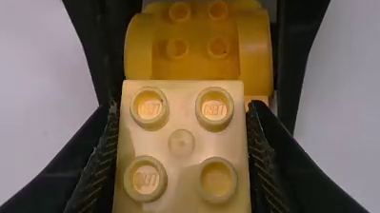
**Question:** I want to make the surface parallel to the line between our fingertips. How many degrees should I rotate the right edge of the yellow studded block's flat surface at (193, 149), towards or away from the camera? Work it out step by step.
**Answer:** Normal (right, down, forward): (-0.04, -0.23, -0.97)
Line between the fingertips: (1.00, -0.01, 0.03)
Result: turn it away from the camera by 4°

